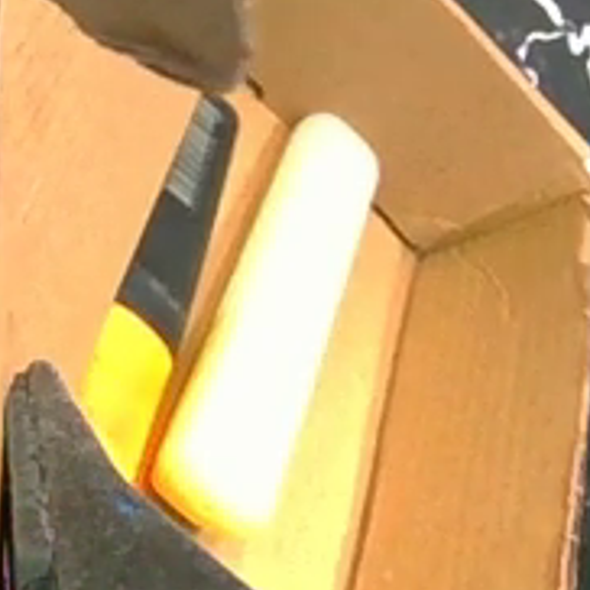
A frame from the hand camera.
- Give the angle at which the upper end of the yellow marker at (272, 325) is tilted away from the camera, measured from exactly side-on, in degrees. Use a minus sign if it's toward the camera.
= 40
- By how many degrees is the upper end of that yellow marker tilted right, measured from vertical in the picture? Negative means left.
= 21
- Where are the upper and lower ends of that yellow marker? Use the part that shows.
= (349, 122) and (194, 528)
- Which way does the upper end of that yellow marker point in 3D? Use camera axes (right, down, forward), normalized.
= (0.27, -0.72, 0.65)
